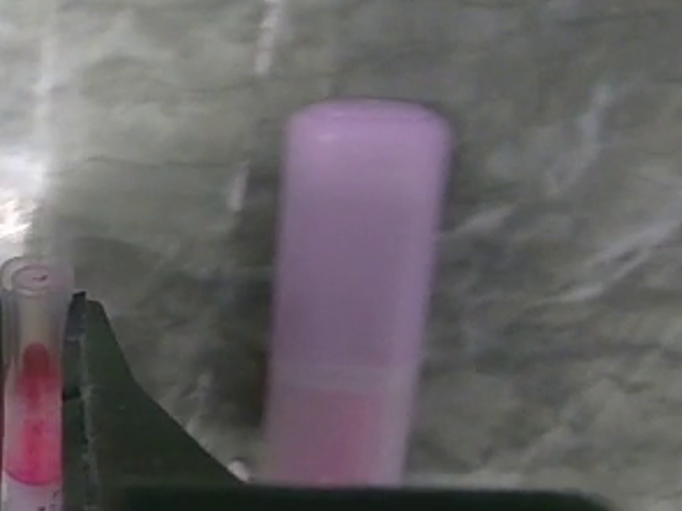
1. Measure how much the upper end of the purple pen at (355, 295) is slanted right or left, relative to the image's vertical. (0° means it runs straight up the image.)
Right by 6 deg
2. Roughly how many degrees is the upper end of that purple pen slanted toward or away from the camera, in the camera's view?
Toward by 23 deg
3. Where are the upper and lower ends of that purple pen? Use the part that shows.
(375, 100) and (334, 494)
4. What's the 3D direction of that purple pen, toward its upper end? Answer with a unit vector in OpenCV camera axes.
x=0.09, y=-0.94, z=-0.34
